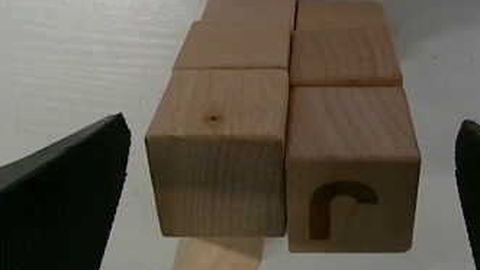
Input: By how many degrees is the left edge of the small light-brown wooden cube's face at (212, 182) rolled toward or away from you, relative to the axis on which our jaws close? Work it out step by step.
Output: Normal (right, down, forward): x=-0.13, y=0.57, z=-0.81
Line between the fingertips: x=0.99, y=0.02, z=-0.13
Result: 1 degree away.
